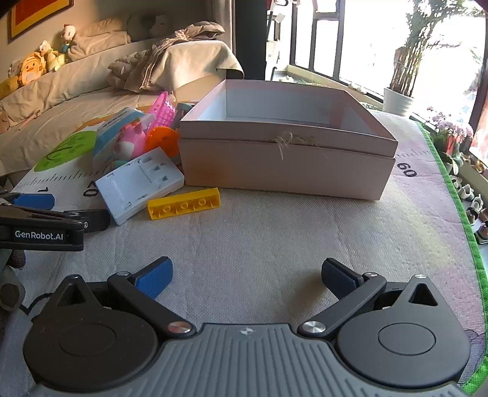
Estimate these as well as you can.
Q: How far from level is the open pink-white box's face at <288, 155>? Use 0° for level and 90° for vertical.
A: 86 degrees
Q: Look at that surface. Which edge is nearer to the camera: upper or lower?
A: upper
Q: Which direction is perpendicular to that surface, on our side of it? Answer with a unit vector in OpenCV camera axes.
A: [-0.13, 0.60, -0.79]
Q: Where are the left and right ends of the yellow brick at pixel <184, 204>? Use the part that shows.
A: <147, 212> and <220, 196>
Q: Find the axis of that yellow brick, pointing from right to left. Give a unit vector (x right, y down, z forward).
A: [-0.96, 0.21, -0.18]
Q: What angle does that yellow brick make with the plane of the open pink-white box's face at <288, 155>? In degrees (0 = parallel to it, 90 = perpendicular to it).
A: 23 degrees
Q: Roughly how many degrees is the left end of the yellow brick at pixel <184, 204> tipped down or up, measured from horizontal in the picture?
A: 13 degrees down
